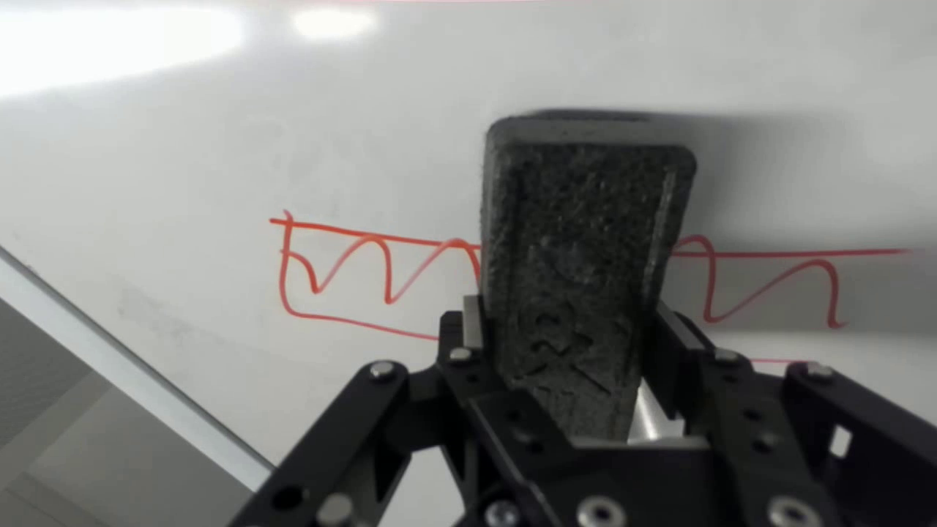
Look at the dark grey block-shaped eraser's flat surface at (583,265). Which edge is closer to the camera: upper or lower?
upper
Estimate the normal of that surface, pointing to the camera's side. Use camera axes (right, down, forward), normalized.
(-0.03, 0.42, -0.91)
